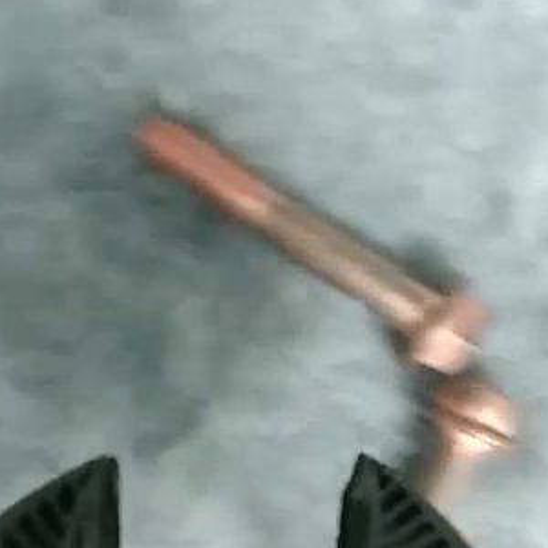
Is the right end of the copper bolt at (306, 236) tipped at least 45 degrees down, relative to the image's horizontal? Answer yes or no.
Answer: No.
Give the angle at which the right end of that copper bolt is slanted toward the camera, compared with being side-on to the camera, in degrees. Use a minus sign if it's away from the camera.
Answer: -2
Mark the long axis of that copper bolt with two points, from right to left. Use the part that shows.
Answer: (477, 350) and (141, 125)
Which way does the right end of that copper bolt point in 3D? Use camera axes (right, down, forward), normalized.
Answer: [0.83, 0.56, 0.02]
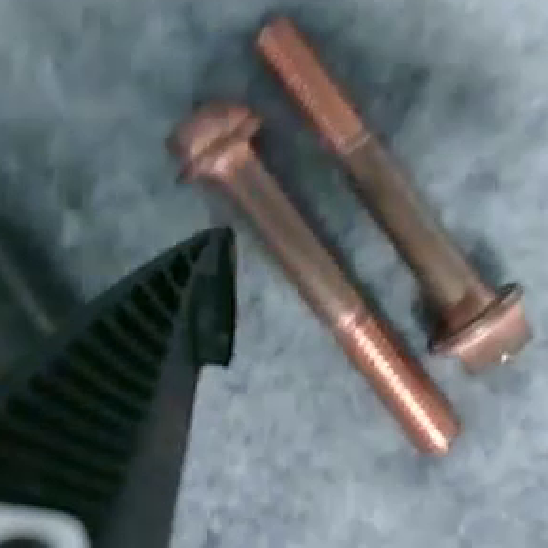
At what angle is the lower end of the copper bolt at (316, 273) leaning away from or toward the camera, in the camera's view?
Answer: Away from the camera by 6 degrees.
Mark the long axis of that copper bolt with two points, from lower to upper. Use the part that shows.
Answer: (449, 449) and (195, 112)
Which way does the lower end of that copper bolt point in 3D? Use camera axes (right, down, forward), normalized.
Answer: [0.61, 0.79, 0.07]
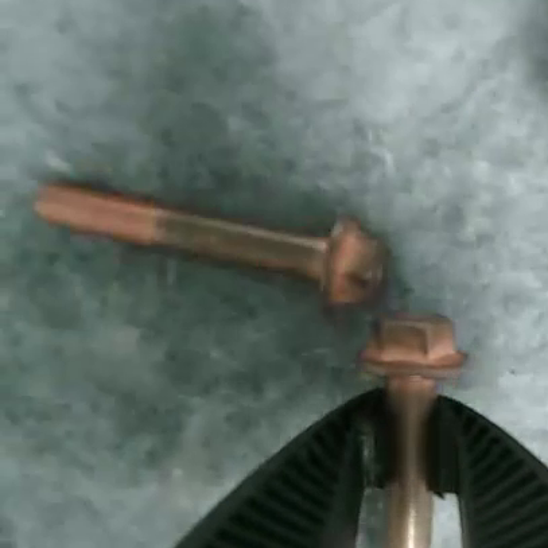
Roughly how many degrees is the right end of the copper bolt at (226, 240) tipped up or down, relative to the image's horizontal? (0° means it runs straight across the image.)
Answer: Down by 12 degrees.
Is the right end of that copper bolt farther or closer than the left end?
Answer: Closer.
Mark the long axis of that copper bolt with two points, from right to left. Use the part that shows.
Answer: (383, 273) and (36, 201)
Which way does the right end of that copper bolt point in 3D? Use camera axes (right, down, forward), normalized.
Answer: [0.92, 0.20, -0.35]
